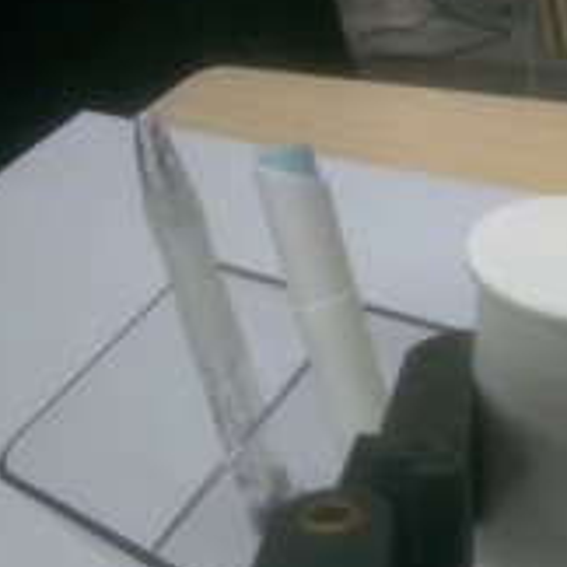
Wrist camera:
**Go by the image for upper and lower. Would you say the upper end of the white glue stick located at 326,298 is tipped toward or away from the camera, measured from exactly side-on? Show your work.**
Ends: upper 281,146; lower 369,445
Axis, lower to upper (right, down, forward): [-0.28, -0.95, -0.17]
Result: Toward the camera.

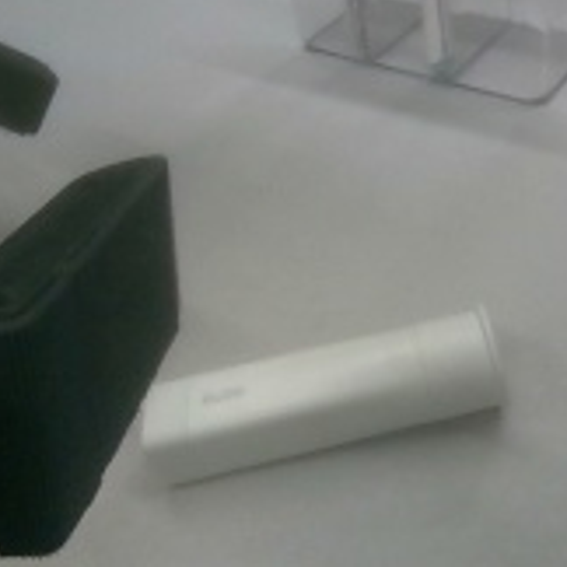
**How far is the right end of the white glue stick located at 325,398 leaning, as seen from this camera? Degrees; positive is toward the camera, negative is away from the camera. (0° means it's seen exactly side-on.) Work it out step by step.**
Ends: right 497,353; left 141,445
Axis, left to right (right, down, forward): [0.96, -0.24, -0.15]
Result: 8

